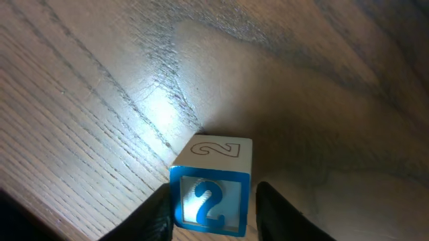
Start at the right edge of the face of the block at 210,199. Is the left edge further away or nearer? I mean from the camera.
Further away.
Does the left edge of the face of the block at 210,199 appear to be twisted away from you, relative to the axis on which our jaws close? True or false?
True.
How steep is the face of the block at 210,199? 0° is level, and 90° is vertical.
2 degrees.
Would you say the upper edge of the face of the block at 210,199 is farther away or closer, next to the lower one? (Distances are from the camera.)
Closer.
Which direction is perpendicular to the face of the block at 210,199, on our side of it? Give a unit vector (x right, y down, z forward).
(-0.17, 0.29, -0.94)
